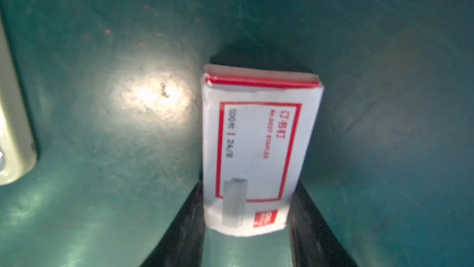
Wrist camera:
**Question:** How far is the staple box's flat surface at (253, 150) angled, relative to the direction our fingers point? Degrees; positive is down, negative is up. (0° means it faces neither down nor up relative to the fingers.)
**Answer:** -6

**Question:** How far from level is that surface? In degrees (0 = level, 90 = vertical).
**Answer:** 6 deg

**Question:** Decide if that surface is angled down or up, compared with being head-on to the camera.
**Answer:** down

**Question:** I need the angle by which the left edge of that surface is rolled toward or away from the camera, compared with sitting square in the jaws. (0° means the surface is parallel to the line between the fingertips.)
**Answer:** toward the camera by 3 deg

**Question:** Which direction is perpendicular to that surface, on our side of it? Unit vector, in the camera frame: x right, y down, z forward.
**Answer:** x=0.03, y=0.58, z=-0.81

